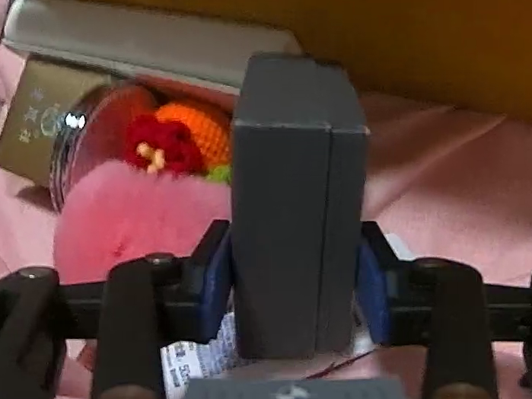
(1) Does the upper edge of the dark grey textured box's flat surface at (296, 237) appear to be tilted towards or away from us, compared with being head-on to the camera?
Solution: towards
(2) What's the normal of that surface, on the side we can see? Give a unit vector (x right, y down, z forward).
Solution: [-0.03, 0.33, -0.94]
